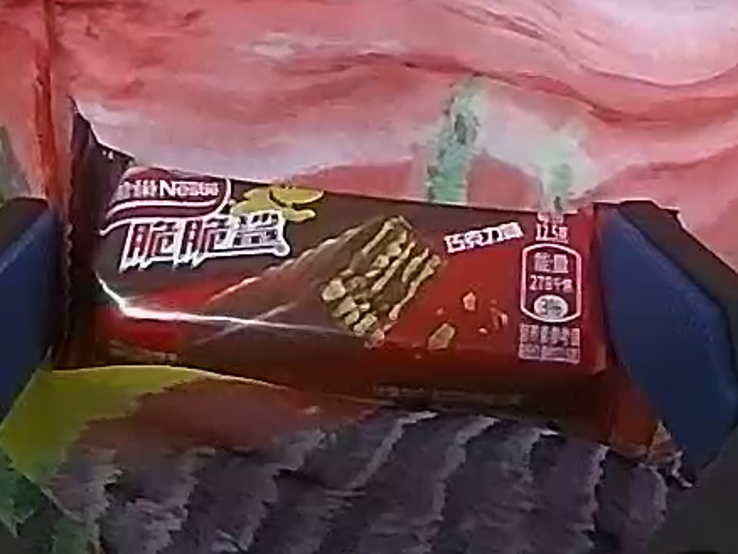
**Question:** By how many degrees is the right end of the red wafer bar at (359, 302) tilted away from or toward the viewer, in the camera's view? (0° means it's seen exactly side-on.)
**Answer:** away from the viewer by 3 degrees

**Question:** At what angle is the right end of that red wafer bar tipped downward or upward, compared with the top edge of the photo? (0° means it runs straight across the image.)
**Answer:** downward by 9 degrees

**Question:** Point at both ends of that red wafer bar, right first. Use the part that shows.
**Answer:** (666, 343) and (53, 245)

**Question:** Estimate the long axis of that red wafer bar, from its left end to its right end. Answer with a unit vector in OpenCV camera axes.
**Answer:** [0.99, 0.16, 0.05]

